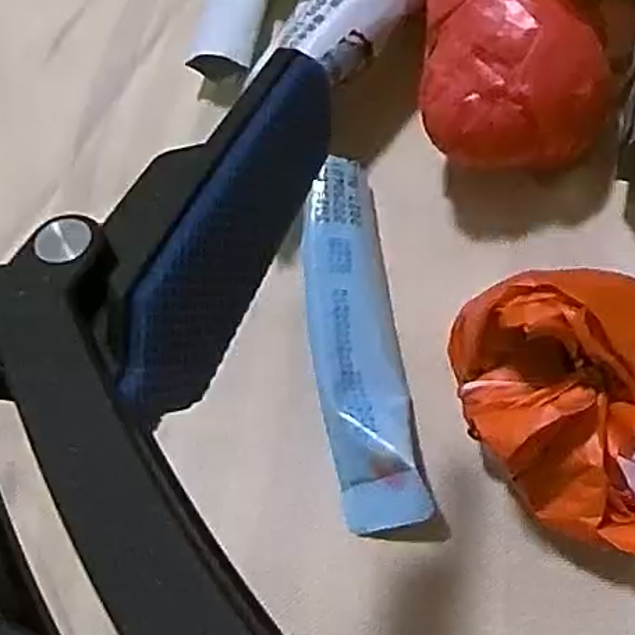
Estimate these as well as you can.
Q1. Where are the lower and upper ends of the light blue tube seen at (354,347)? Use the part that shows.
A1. (390,534) and (332,156)

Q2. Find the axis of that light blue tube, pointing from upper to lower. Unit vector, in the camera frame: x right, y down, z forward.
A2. (0.06, 0.95, -0.31)

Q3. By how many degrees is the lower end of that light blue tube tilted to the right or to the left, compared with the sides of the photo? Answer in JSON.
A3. {"direction": "right", "degrees": 9}

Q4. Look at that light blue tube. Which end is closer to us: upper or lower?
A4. Lower

